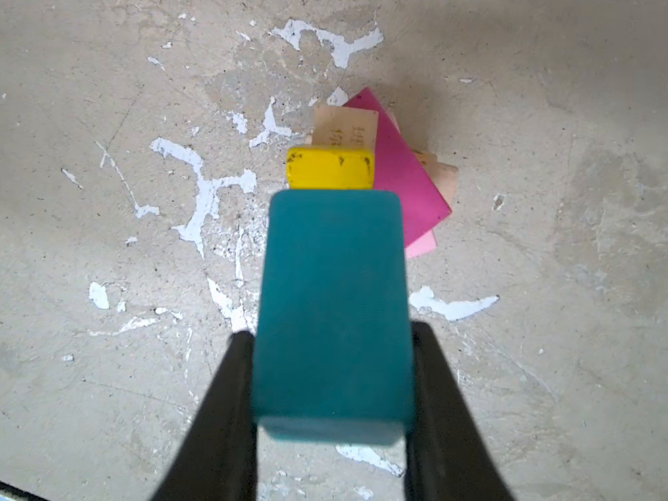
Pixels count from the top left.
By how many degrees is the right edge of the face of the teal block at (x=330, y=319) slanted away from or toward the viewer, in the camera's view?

1° toward the viewer

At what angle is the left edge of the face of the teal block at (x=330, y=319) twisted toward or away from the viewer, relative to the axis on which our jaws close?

2° away from the viewer

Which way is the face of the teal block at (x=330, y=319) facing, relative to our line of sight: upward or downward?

upward

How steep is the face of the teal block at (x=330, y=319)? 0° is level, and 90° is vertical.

37°

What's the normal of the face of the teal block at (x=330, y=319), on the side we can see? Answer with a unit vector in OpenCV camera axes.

x=0.00, y=-0.37, z=-0.93

